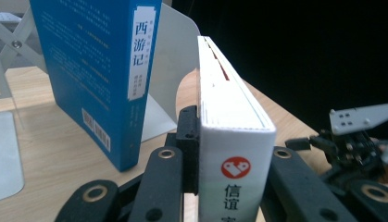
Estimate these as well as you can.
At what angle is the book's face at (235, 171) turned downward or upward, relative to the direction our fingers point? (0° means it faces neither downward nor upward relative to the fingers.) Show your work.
Normal (right, down, forward): (-0.03, 0.42, -0.91)
Fingers: (-0.01, -0.30, 0.95)
Result: 7 degrees downward
